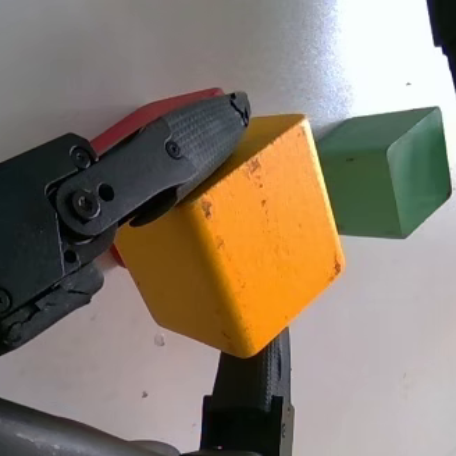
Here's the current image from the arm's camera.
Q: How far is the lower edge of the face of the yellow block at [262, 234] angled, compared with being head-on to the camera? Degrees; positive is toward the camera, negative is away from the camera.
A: -4
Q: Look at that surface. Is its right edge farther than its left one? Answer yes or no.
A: Yes.
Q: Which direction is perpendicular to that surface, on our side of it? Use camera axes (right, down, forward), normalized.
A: (0.66, 0.03, -0.75)
